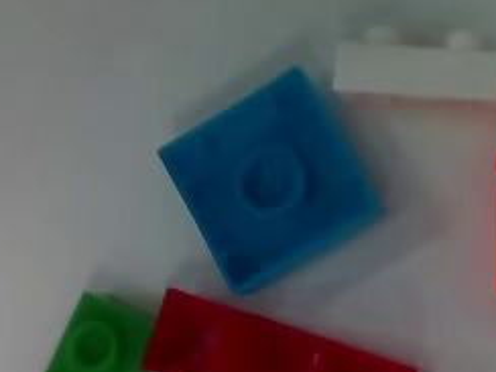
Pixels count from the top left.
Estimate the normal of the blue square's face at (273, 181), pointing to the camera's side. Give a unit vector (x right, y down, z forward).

x=-0.30, y=-0.12, z=-0.94

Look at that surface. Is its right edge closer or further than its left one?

closer

